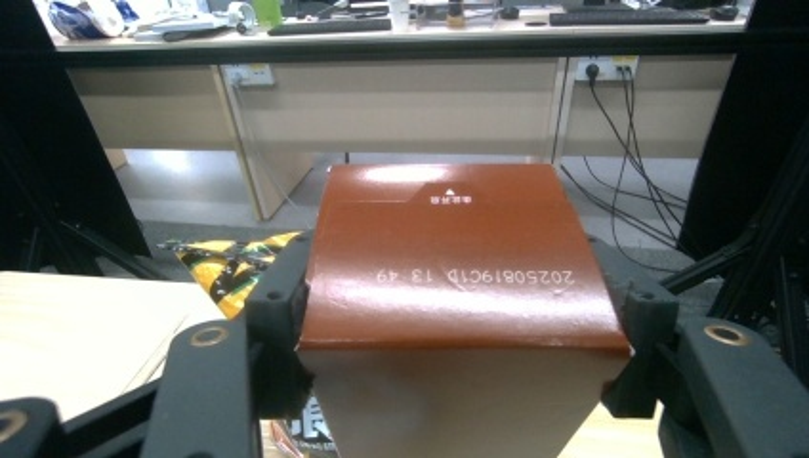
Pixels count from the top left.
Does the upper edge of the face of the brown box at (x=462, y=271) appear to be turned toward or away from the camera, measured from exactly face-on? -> away from the camera
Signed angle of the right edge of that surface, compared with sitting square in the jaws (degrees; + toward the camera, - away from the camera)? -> 1
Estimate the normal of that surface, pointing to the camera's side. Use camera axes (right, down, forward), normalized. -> [-0.01, -0.72, -0.69]
